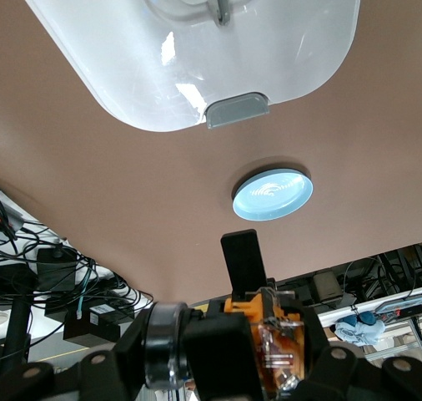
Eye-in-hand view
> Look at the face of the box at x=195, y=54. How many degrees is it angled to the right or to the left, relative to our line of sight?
7 deg right
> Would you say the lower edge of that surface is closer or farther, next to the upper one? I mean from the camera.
Farther
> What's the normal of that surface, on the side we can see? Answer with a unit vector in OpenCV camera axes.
x=0.15, y=0.82, z=-0.56
